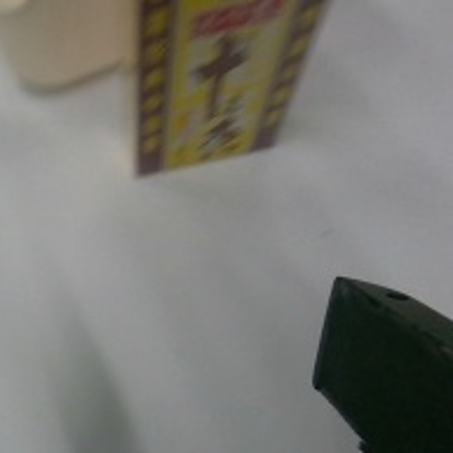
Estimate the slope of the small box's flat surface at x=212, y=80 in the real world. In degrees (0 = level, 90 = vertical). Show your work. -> Normal (right, down, forward): [0.30, 0.81, -0.51]
Up: [0.16, -0.50, -0.85]
Result: 86°
